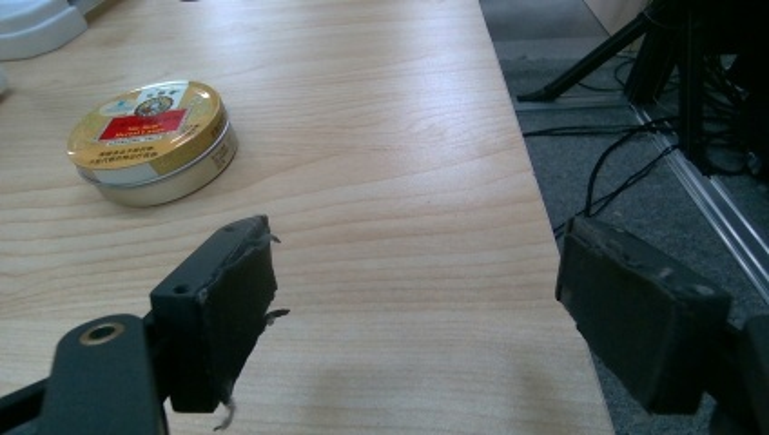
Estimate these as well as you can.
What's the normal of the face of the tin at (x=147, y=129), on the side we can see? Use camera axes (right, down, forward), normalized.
(-0.09, -0.66, -0.75)

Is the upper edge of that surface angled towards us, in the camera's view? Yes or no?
No

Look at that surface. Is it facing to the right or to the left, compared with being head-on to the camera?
Left

